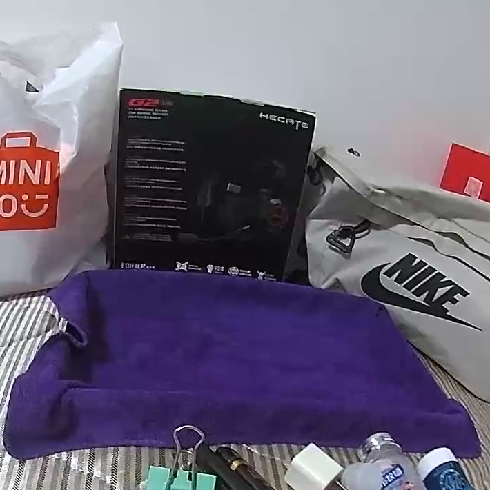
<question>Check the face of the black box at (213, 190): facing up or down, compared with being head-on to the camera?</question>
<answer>down</answer>
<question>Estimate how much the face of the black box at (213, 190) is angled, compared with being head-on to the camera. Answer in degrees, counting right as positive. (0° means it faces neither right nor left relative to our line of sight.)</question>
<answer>8</answer>
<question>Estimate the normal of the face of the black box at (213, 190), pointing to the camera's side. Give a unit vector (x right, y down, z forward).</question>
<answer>x=0.19, y=0.32, z=-0.93</answer>
